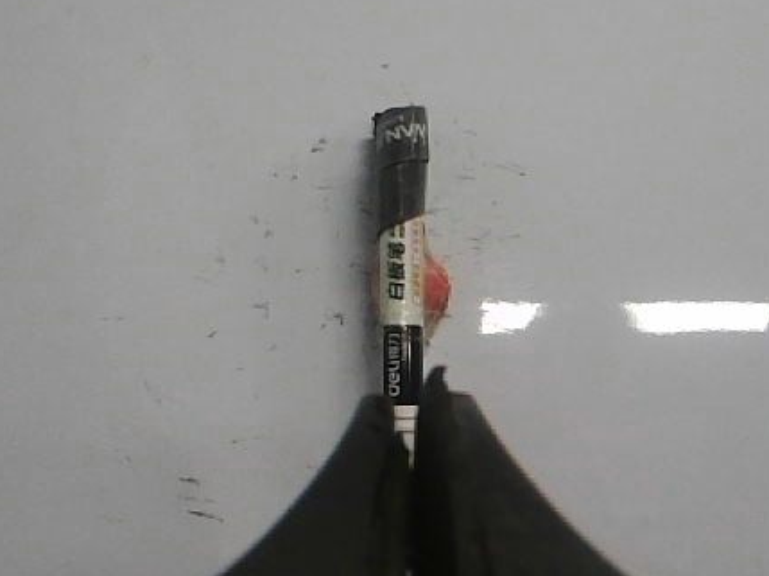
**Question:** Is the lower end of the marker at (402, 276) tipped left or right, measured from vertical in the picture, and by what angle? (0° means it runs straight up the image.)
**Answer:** 0°.

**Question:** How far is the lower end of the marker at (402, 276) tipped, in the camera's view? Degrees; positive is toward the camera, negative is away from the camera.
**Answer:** -2

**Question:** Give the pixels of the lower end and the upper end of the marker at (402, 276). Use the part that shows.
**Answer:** (402, 447) and (402, 106)

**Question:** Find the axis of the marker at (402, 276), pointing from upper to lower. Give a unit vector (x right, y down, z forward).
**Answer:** x=0.00, y=1.00, z=0.05

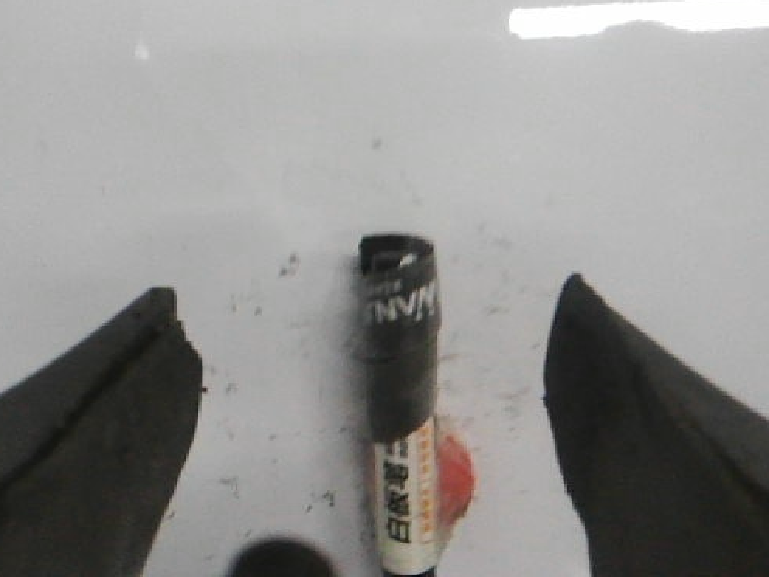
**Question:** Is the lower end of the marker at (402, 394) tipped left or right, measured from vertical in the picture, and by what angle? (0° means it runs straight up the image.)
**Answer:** 2° right.

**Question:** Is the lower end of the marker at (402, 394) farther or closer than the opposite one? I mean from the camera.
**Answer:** Farther.

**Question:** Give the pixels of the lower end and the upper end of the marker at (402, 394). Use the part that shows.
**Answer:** (407, 576) and (398, 235)

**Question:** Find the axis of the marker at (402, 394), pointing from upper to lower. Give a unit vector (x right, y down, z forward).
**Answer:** x=0.03, y=0.93, z=0.37

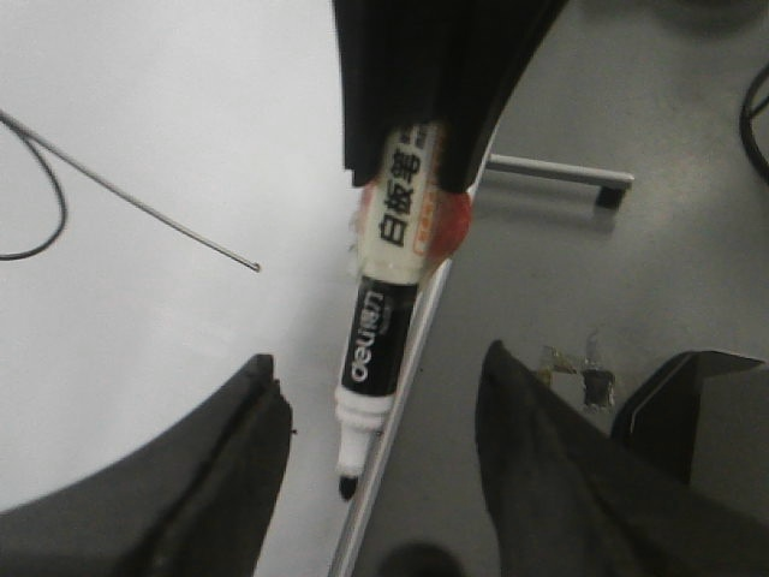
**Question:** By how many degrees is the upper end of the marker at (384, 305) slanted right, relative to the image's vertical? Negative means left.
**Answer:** 12

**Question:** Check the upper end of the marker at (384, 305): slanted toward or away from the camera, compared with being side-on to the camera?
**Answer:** Toward.

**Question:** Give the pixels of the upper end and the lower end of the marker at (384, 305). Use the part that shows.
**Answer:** (423, 121) and (343, 499)

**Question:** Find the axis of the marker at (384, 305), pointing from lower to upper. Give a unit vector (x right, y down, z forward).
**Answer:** x=0.20, y=-0.95, z=-0.23

